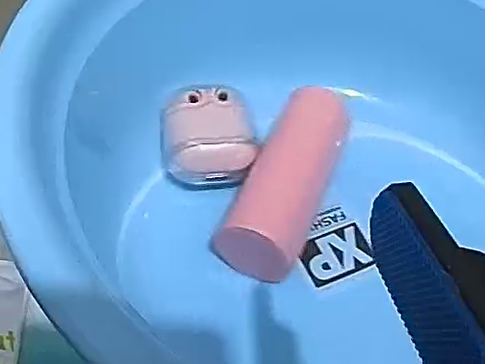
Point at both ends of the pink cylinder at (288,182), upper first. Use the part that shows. (325,88) and (247,275)
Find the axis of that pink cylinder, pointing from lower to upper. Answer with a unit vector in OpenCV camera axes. [0.35, -0.71, 0.61]
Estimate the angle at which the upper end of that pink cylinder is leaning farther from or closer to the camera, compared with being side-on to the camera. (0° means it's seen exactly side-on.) Farther by 40°.
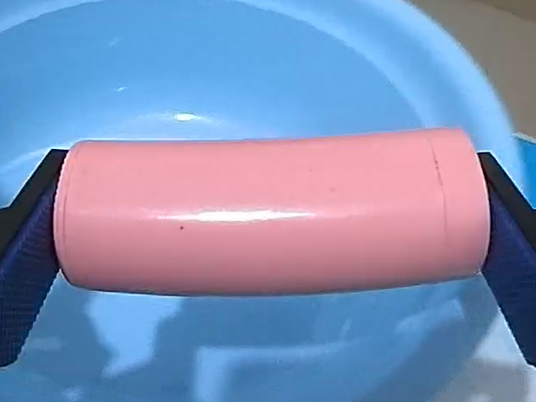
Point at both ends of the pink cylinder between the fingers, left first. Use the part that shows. (54,211) and (488,205)
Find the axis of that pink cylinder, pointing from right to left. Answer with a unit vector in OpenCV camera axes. [-1.00, 0.02, 0.07]
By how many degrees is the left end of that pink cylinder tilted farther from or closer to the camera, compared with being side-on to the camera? Farther by 4°.
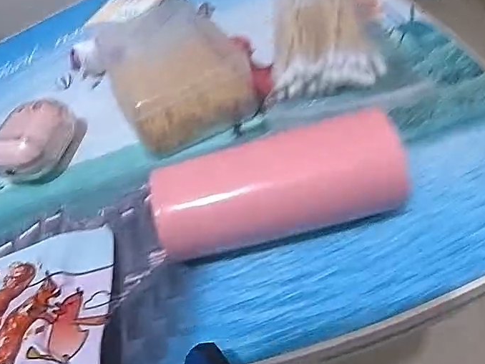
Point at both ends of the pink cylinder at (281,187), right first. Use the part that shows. (404,148) and (155,224)
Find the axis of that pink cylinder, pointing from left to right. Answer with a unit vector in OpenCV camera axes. [0.96, -0.29, -0.02]
